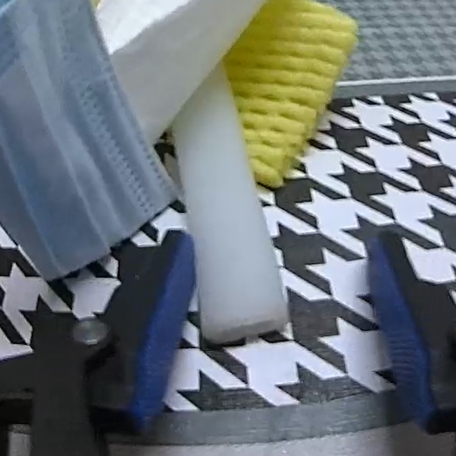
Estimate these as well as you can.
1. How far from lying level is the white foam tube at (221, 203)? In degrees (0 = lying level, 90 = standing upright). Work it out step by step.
Ends: upper (194, 68); lower (252, 336)
Axis, lower to upper (right, down, forward): x=-0.19, y=-0.89, z=0.41
Up: x=-0.10, y=-0.59, z=-0.80
Result: 12°
